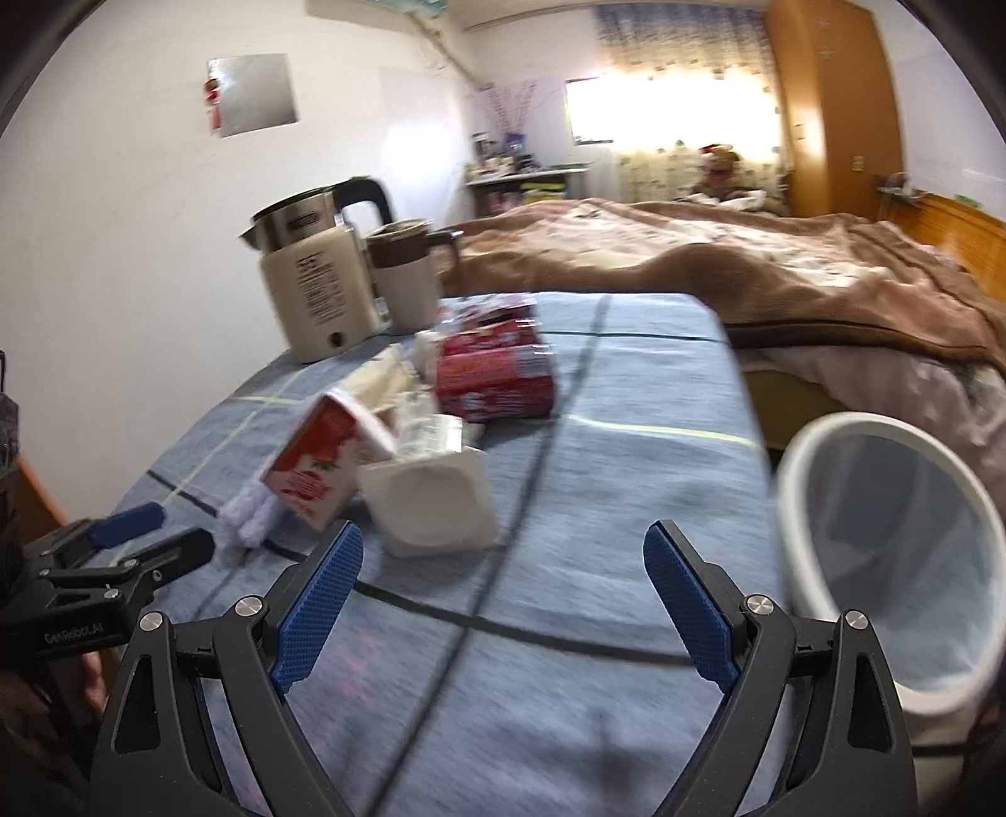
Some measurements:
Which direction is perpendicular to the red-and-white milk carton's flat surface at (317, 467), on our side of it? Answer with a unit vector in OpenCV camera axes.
x=0.25, y=0.12, z=-0.96
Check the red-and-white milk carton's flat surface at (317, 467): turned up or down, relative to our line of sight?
down
